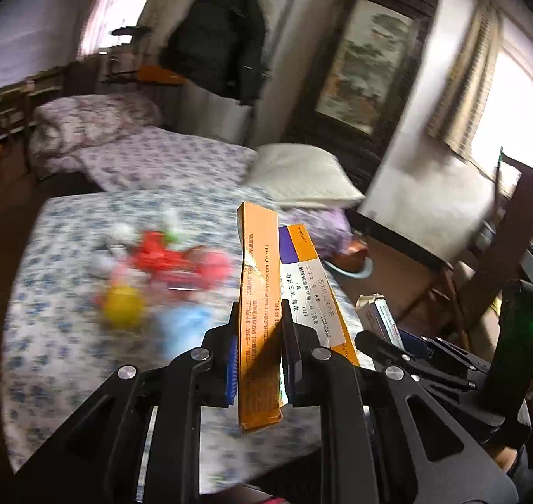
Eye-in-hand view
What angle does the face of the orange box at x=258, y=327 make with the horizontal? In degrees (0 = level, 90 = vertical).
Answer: 19°
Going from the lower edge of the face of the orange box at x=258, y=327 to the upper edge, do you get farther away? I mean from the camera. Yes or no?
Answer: Yes
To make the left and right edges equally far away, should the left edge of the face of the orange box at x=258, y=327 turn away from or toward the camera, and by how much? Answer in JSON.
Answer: {"turn": "away", "degrees": 21}
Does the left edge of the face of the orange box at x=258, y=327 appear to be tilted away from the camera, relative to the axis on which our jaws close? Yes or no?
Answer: No
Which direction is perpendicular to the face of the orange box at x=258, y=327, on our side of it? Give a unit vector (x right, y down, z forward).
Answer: (0.38, -0.47, -0.80)
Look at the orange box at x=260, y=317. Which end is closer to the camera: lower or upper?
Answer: Lower
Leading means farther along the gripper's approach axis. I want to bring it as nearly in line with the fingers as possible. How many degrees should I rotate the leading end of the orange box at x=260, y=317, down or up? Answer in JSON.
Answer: {"turn": "down", "degrees": 44}
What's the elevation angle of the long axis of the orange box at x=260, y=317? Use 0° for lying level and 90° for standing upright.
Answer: 18°
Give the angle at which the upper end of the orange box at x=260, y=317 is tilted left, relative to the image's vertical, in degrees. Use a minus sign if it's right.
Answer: 0
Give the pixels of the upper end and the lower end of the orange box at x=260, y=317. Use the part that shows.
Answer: x=260, y=202 and x=260, y=430
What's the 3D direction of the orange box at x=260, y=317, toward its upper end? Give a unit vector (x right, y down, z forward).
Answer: (-0.01, -0.87, 0.50)
